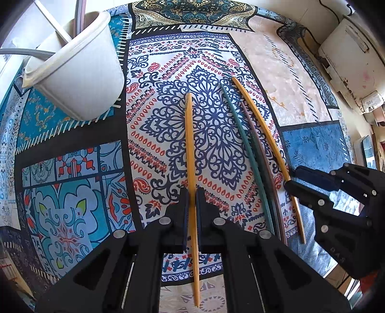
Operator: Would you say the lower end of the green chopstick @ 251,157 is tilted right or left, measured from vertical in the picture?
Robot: Right.
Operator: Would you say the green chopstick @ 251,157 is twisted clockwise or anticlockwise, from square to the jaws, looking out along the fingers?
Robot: Anticlockwise.
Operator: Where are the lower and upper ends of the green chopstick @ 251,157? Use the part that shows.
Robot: 271,234 and 220,82
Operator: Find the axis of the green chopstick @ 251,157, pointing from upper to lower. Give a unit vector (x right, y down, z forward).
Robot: (0.29, 0.94, -0.16)
